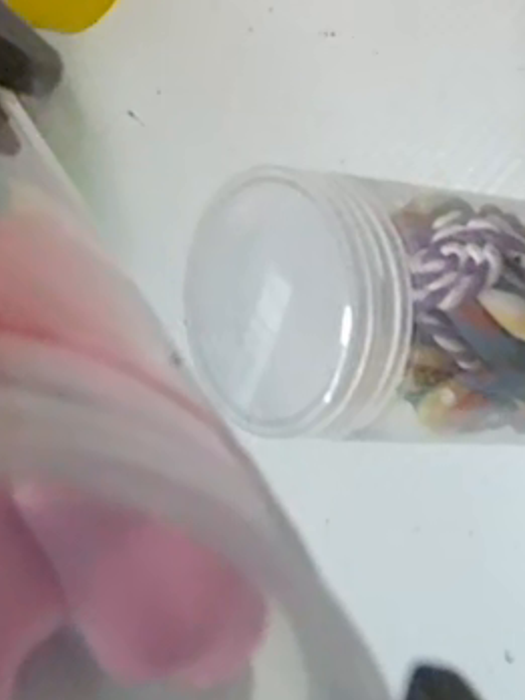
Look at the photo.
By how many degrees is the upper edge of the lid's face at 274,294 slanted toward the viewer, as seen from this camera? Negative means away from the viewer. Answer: 3
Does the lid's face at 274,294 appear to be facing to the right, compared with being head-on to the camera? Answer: nope
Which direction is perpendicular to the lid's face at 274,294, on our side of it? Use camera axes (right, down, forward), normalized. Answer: x=-0.69, y=0.06, z=-0.72
